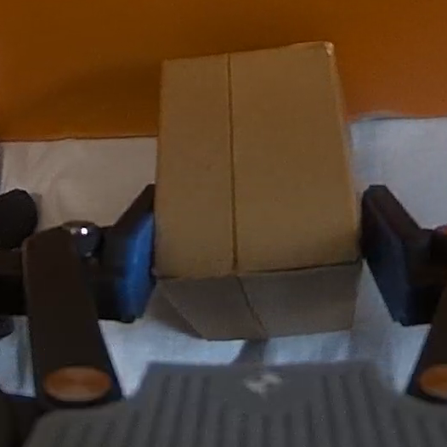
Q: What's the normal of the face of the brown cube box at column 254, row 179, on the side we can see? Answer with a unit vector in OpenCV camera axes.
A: (-0.16, -0.38, -0.91)
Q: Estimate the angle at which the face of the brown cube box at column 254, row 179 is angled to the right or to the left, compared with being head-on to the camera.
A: left by 7°
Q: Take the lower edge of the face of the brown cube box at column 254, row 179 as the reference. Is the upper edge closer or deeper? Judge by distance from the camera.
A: deeper
